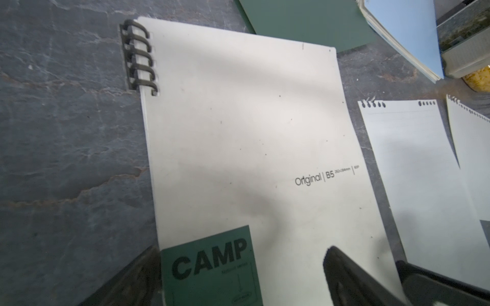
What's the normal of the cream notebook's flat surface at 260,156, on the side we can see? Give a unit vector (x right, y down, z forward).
(0.36, -0.25, -0.90)
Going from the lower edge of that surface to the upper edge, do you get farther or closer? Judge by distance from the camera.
farther
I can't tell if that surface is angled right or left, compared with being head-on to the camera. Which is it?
right
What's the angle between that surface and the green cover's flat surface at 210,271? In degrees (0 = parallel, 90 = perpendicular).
3°
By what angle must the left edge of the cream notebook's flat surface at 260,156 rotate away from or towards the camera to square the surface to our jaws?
turn it away from the camera by 21°
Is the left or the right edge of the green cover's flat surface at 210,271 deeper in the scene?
right
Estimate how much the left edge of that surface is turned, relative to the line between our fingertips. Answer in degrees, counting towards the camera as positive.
18
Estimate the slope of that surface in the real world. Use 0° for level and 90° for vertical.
4°
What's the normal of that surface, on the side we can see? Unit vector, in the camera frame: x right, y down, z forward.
(0.31, -0.28, -0.91)
